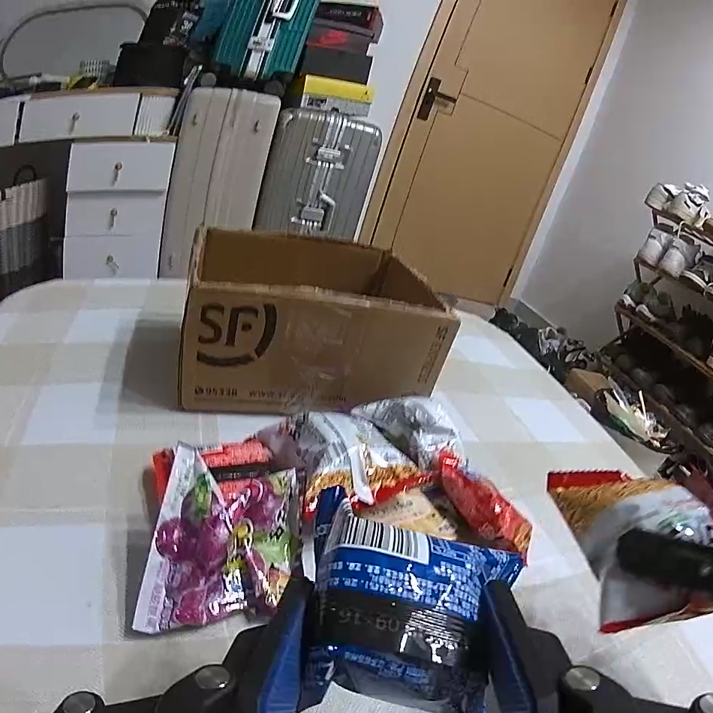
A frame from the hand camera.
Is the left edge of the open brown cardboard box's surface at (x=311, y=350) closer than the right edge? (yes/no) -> yes
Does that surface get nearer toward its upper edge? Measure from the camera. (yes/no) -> yes
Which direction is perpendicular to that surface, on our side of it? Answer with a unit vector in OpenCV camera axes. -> (0.21, 0.48, -0.86)
